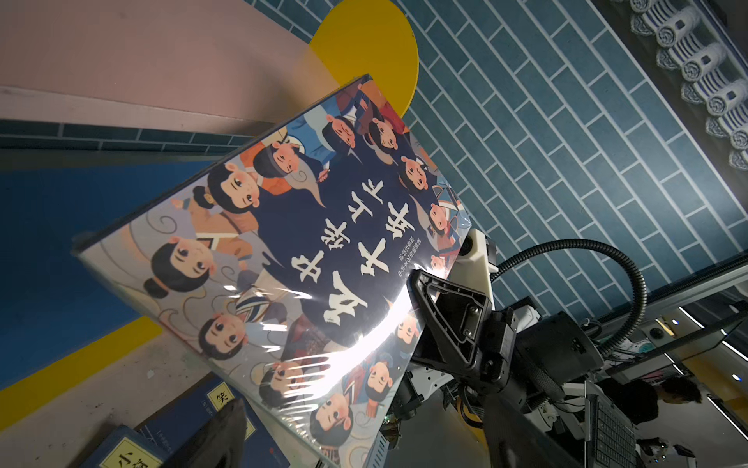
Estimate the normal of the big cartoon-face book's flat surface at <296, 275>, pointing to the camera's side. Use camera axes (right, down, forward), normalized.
x=0.63, y=-0.28, z=-0.73
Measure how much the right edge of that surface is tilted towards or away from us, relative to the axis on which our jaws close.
36° away
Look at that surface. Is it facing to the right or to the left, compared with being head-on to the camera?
right
